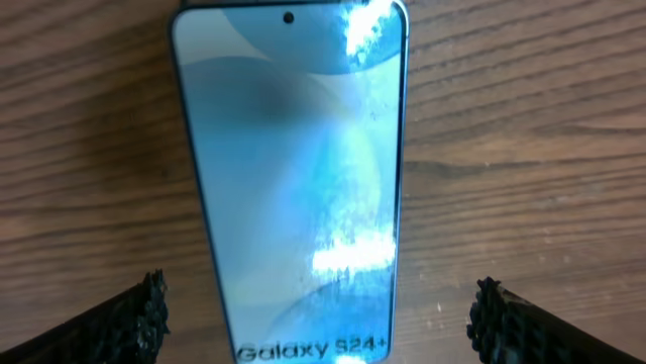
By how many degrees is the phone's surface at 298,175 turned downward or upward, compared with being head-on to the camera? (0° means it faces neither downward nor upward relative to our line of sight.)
21 degrees down.
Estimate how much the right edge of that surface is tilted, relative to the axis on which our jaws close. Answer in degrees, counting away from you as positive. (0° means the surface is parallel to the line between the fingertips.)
4
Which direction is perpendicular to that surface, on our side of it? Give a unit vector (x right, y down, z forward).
[0.06, 0.38, -0.92]
